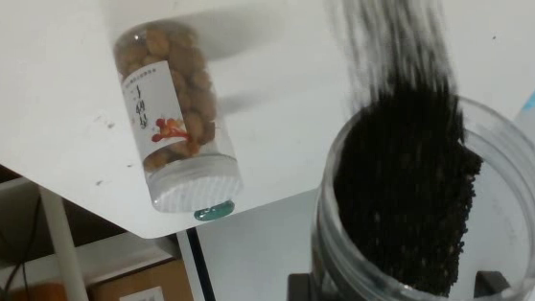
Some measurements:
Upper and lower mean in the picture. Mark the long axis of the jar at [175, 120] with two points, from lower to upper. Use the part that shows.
[198, 210] and [151, 23]
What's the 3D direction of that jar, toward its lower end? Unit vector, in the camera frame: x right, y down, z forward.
(0.25, 0.90, -0.36)
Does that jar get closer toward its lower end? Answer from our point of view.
Yes.
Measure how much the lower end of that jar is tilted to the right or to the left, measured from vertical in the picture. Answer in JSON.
{"direction": "right", "degrees": 14}
